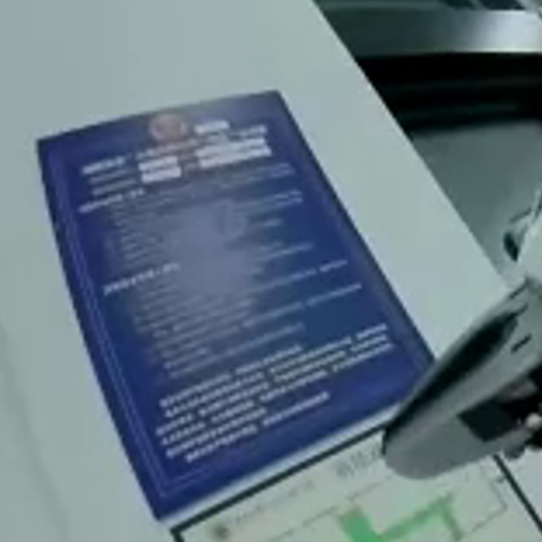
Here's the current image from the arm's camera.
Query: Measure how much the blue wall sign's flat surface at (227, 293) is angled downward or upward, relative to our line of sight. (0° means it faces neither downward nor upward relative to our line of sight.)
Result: 33 degrees upward.
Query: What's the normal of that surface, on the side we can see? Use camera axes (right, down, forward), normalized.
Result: x=0.03, y=-0.57, z=-0.82
